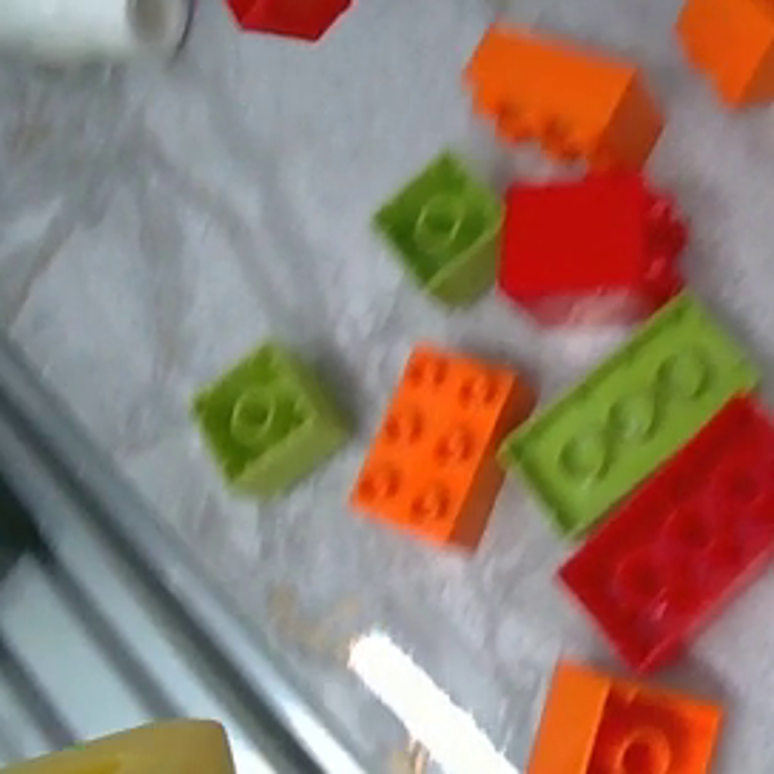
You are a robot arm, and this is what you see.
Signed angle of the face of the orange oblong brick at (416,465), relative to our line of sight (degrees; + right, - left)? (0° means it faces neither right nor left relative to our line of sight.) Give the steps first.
Normal (right, down, forward): [-0.45, -0.24, -0.86]
Result: -26
